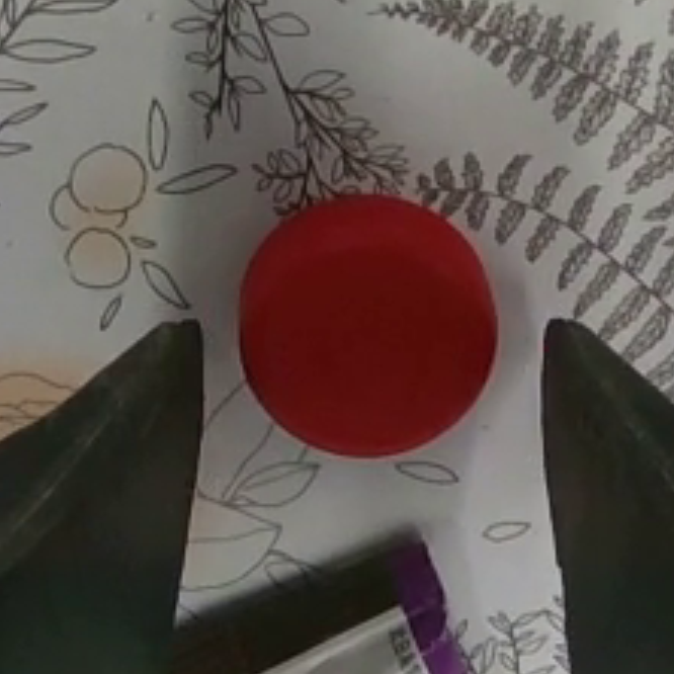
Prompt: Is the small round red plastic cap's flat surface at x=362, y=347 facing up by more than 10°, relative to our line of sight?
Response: no

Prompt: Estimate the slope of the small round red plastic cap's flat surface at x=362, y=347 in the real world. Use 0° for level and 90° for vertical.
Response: 5°

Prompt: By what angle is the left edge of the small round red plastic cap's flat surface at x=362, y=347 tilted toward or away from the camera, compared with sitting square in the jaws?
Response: 4° toward

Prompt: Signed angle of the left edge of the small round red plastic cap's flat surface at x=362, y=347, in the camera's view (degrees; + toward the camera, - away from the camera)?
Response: 3

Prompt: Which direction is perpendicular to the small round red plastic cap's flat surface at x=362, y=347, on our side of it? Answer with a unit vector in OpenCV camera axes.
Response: x=0.03, y=0.37, z=-0.93

